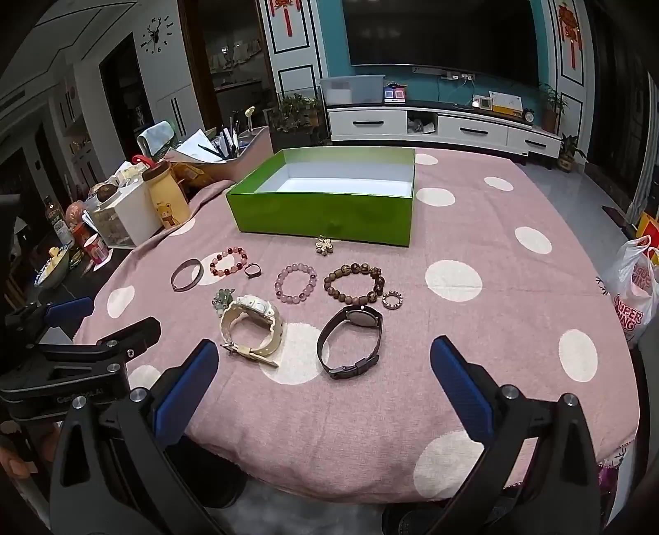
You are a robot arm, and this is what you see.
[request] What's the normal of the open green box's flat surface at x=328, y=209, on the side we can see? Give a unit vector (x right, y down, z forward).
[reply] [-0.29, 0.69, -0.66]
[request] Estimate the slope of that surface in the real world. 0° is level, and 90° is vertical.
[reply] 89 deg
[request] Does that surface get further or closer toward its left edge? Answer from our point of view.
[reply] further
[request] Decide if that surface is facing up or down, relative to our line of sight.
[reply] down
